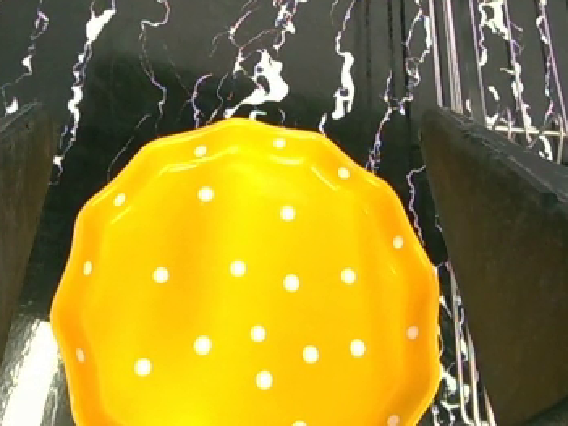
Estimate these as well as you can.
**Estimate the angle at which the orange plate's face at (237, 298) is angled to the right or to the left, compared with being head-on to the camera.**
to the right by 7 degrees

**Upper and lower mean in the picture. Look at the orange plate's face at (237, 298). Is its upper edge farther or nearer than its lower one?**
farther

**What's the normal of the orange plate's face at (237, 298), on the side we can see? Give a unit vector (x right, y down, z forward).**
[0.18, -0.28, -0.94]

